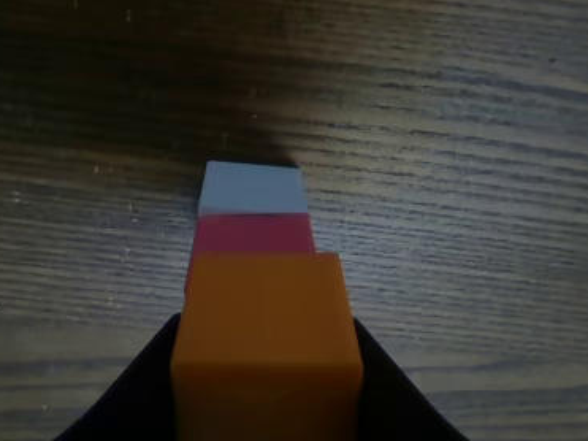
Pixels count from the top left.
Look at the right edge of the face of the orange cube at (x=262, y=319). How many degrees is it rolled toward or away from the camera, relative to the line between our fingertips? 3 deg away from the camera
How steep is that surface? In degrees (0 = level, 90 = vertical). 83 deg
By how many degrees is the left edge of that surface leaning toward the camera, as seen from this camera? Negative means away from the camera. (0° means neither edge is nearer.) 3
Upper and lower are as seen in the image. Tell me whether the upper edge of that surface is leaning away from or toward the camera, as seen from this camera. Away from the camera
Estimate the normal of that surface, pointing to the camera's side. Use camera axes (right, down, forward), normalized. (0.07, -0.80, -0.59)
